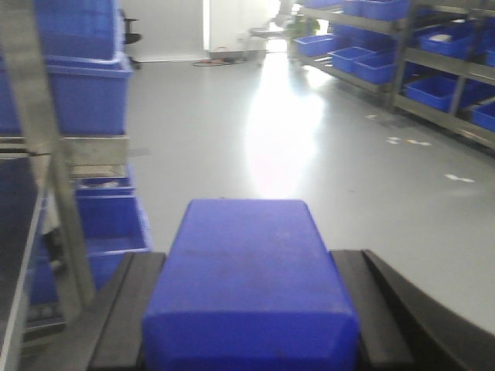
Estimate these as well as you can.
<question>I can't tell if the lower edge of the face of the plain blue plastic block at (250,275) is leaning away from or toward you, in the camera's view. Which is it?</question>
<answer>toward me</answer>
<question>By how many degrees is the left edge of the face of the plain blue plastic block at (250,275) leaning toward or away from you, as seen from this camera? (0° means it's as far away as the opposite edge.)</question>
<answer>0 deg</answer>
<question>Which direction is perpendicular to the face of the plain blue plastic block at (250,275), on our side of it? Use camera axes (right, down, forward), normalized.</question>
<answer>(0.00, -0.92, -0.40)</answer>
